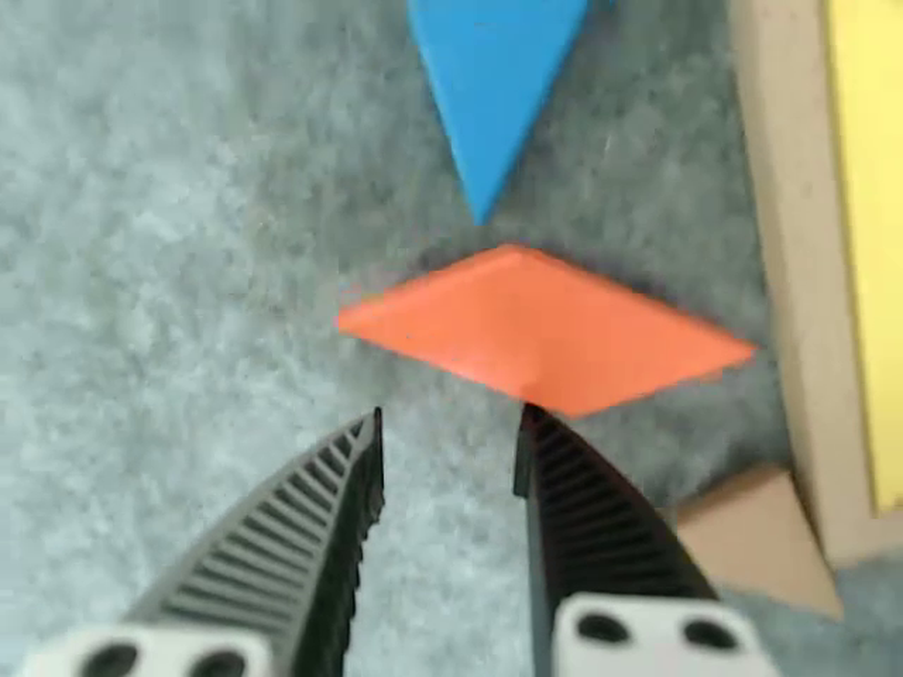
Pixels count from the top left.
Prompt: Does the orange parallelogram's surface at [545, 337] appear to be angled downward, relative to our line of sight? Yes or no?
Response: yes

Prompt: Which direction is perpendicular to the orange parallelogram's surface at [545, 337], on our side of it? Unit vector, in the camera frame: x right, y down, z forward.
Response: x=-0.05, y=0.53, z=-0.85

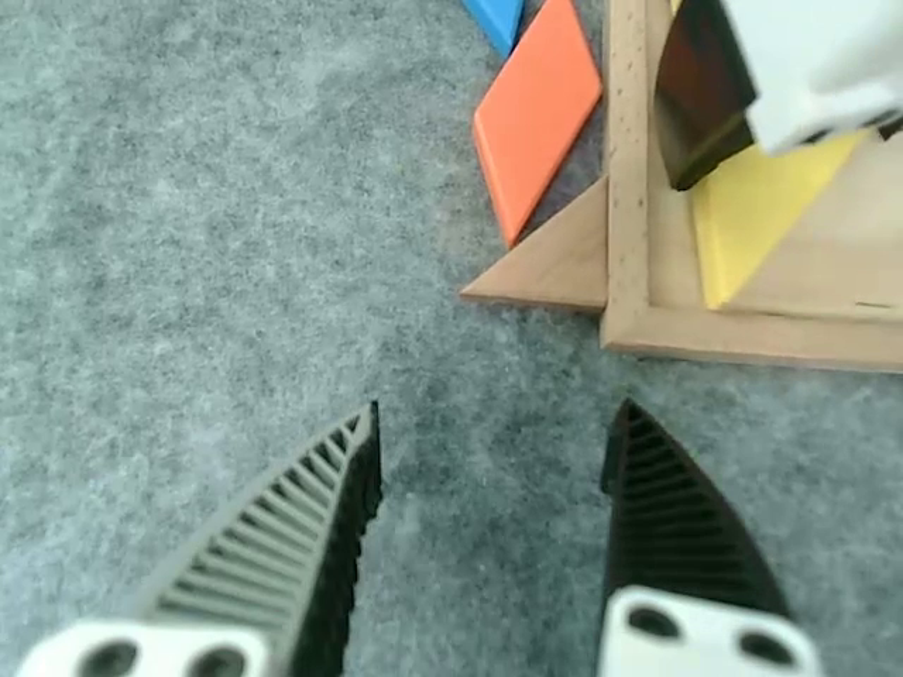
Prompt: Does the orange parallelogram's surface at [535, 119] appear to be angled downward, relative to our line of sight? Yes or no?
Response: no

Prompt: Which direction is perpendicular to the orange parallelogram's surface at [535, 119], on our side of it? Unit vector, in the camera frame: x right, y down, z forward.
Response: x=0.00, y=-0.15, z=-0.99

